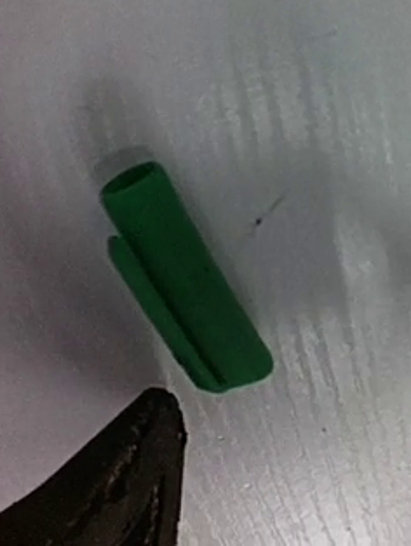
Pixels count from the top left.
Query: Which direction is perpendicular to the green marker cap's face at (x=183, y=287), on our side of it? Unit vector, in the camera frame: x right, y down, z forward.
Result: [0.17, 0.40, -0.90]
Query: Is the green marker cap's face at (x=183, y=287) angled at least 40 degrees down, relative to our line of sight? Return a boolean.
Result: False
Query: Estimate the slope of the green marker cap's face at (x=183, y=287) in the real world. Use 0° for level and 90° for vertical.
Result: 2 degrees.
